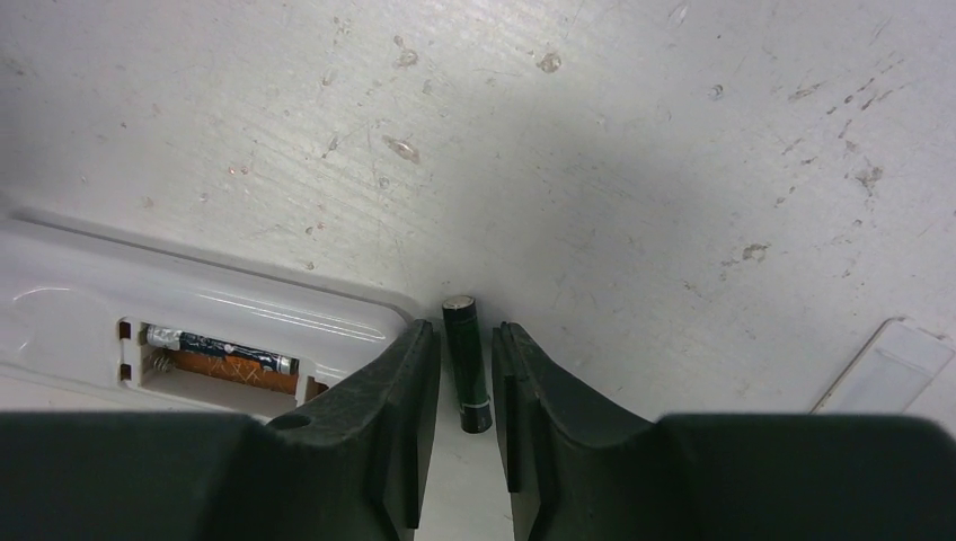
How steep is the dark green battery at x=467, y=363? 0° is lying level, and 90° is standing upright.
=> 2 degrees.
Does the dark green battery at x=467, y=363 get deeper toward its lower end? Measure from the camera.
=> Yep.
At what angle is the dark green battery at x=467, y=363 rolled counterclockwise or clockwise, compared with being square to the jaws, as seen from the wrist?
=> 8 degrees counterclockwise.
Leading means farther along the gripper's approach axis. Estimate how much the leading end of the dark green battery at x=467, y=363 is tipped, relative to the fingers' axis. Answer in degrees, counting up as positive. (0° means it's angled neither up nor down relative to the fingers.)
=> 61
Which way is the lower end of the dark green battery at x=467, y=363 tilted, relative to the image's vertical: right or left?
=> Right.
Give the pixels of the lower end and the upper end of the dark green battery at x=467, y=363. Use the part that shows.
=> x=477, y=433 and x=457, y=296
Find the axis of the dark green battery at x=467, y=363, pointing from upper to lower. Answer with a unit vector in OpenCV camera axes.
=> (0.12, 0.93, 0.35)
